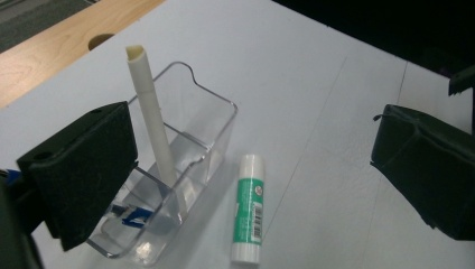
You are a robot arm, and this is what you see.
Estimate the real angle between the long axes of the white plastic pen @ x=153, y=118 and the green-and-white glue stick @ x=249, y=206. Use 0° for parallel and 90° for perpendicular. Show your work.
Ends: lower x=171, y=185; upper x=133, y=45
Axis, upper to lower (right, down, forward): x=0.06, y=0.85, z=0.53
Other ends: upper x=254, y=155; lower x=244, y=264
Other axis, lower to upper: x=0.11, y=-0.84, z=0.54
Result: 65 degrees
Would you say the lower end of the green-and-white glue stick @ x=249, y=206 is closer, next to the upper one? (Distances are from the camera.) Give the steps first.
Ends: lower x=244, y=264; upper x=254, y=155
Axis, upper to lower (right, down, forward): x=-0.11, y=0.84, z=-0.54
Result: yes
